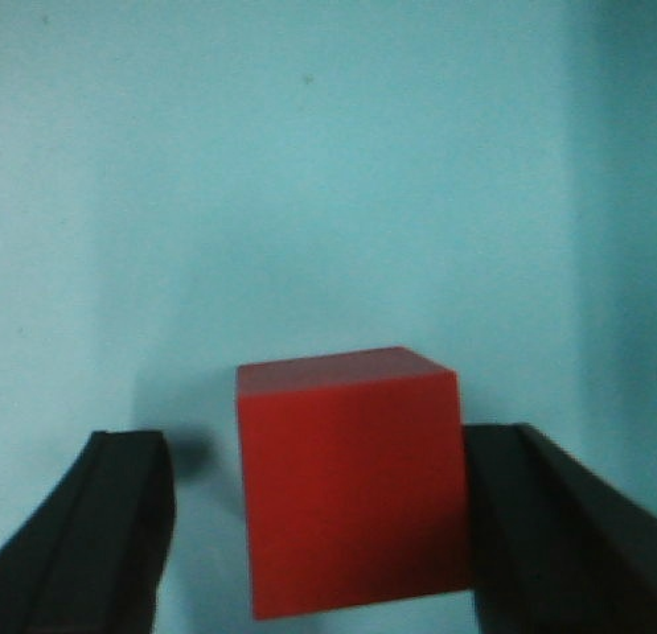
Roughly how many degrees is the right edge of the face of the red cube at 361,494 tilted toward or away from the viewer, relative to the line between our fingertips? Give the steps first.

Normal (right, down, forward): [0.09, 0.02, -1.00]
Line between the fingertips: [1.00, 0.02, 0.05]
Result: Away from the viewer by 2°

